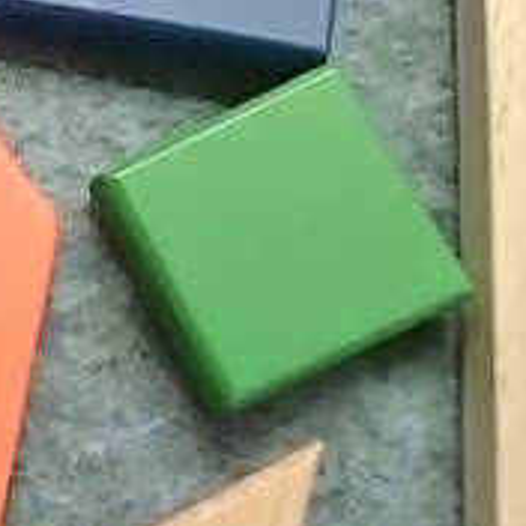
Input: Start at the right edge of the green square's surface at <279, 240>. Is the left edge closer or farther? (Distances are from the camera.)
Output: closer
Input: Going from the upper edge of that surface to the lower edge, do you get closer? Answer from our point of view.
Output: yep
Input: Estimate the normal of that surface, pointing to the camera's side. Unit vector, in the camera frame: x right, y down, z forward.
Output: [0.29, -0.23, -0.93]
